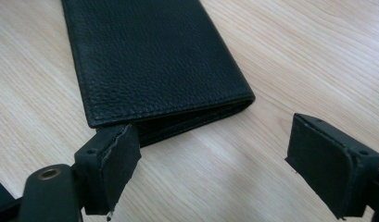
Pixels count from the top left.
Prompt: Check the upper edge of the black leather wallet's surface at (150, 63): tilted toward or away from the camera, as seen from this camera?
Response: Away.

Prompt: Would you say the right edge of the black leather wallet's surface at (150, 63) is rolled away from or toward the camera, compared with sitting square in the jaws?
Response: Away.

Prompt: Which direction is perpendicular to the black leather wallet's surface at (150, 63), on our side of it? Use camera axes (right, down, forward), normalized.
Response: [0.16, -0.43, -0.89]

